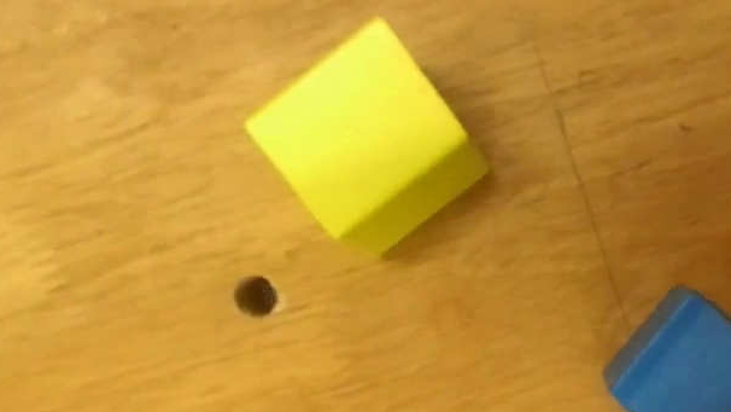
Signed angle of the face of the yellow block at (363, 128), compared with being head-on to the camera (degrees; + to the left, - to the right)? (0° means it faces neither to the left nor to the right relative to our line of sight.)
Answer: 11
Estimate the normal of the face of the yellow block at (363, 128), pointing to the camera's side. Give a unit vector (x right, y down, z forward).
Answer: (-0.20, -0.02, -0.98)
